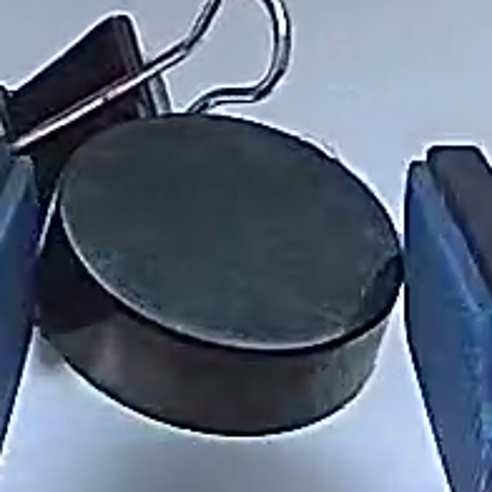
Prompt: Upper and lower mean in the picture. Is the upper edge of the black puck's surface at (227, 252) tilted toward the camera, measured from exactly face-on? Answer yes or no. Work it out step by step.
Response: Normal (right, down, forward): x=0.17, y=-0.70, z=-0.69
Result: No.

